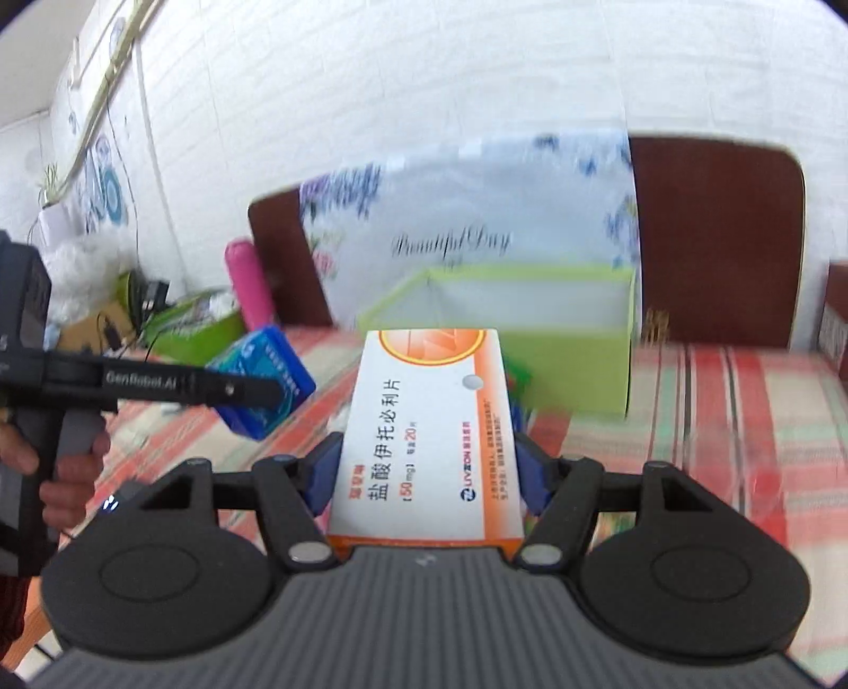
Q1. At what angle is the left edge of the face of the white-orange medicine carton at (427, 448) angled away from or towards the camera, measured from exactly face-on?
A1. away by 3 degrees

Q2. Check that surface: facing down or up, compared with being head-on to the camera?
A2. up

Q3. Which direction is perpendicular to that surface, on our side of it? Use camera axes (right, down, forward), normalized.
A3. x=-0.06, y=-0.74, z=-0.67

